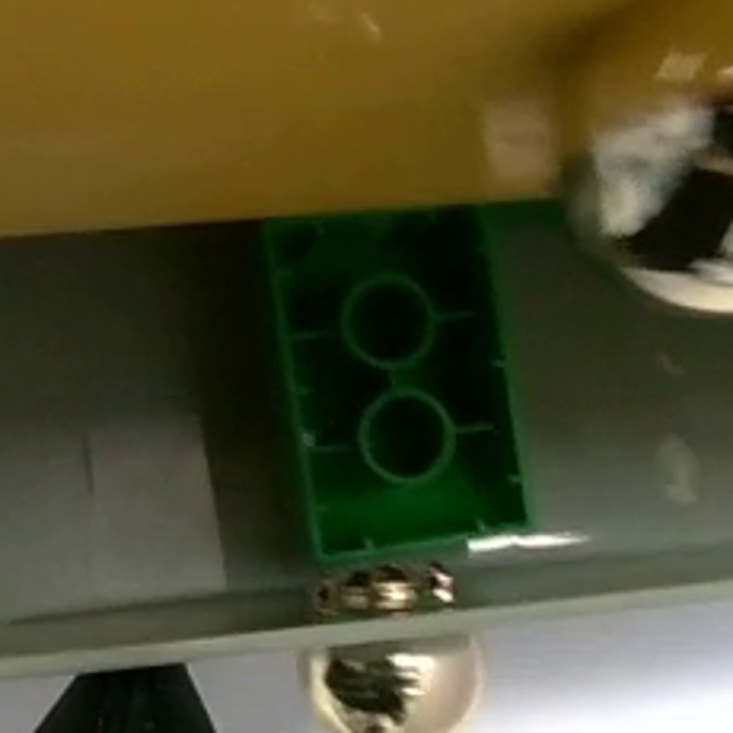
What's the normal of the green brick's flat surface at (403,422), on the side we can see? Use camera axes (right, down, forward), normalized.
[0.13, -0.12, -0.98]
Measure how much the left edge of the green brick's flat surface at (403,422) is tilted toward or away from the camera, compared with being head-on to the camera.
Toward by 9°.
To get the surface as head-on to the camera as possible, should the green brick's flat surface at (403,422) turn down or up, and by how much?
Turn it down by 4°.
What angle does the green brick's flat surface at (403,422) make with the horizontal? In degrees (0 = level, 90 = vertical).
9°.
